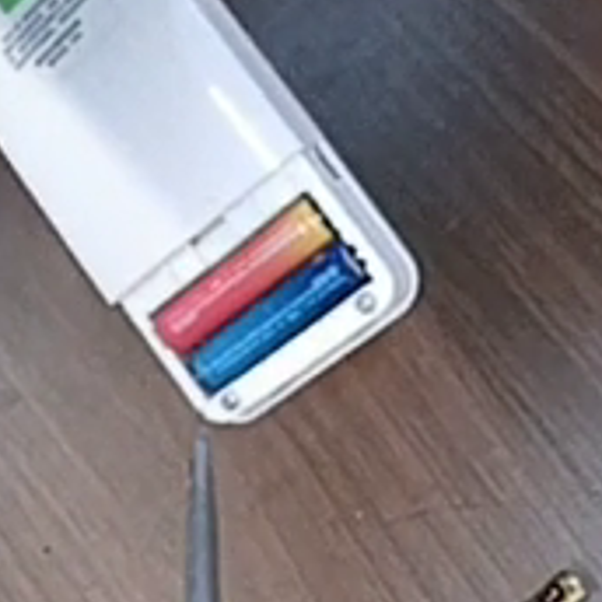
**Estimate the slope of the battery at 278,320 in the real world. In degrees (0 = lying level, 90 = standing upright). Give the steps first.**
Ends: left 197,380; right 358,258
Axis, right to left (right, down, forward): (-0.74, 0.56, 0.38)
Up: (-0.20, -0.20, -0.96)
Result: 20°.

